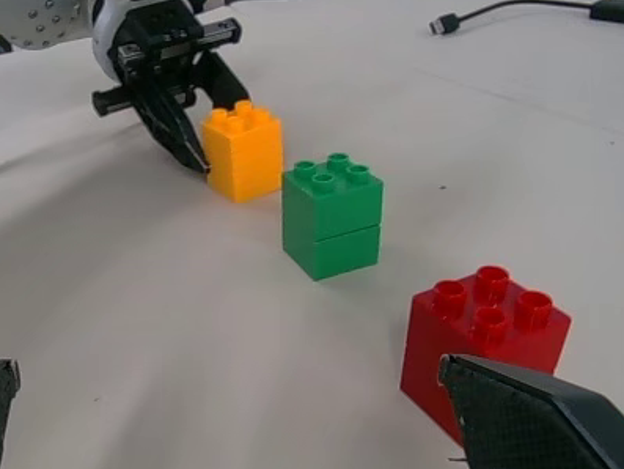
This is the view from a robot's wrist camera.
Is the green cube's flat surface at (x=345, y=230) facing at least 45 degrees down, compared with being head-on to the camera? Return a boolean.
False

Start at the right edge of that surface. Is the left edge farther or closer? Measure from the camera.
Closer.

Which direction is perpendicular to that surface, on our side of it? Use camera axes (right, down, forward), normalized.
[0.45, 0.41, -0.79]

